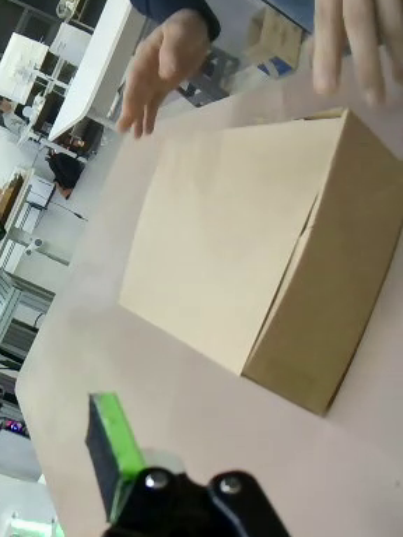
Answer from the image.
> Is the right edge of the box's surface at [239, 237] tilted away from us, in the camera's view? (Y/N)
N
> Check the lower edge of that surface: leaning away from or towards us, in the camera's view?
towards
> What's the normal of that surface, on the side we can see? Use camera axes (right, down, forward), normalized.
x=-0.78, y=-0.38, z=-0.49
